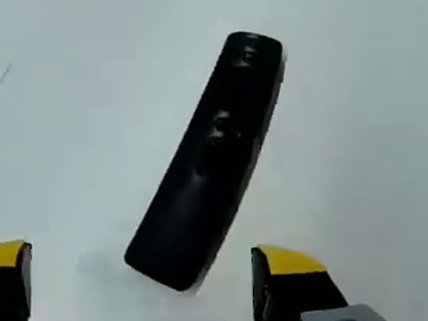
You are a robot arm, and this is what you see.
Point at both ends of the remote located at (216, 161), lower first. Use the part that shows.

(158, 282) and (261, 34)

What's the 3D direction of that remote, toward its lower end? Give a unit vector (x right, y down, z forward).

x=-0.37, y=0.90, z=-0.24

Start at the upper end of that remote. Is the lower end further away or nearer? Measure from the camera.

nearer

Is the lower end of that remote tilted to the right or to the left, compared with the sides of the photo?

to the left

